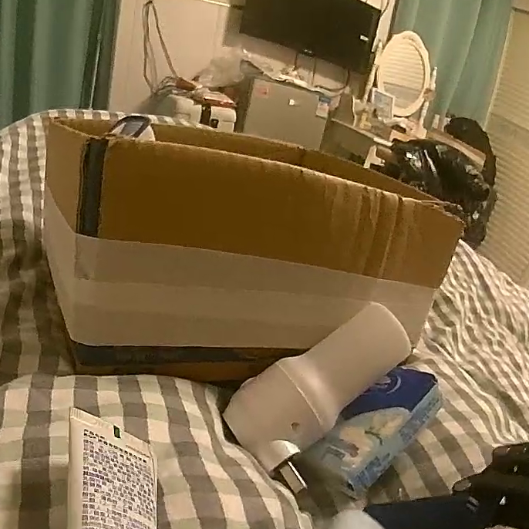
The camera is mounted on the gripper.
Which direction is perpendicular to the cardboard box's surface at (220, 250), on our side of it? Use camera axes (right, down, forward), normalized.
(0.42, 0.35, -0.83)

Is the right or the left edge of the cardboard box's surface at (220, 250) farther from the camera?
the right edge

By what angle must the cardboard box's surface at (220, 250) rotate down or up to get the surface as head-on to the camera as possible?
turn it 20° up

